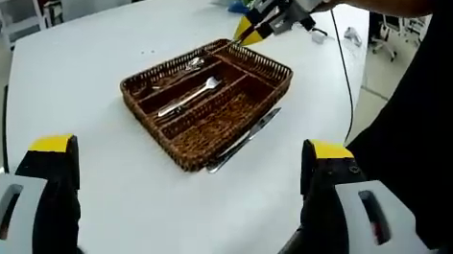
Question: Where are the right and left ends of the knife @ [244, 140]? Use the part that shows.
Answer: [278, 106] and [207, 171]

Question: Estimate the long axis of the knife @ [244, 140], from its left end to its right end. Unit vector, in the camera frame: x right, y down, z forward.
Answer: x=0.67, y=-0.53, z=0.52

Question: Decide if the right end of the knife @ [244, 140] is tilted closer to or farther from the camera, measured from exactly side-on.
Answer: farther

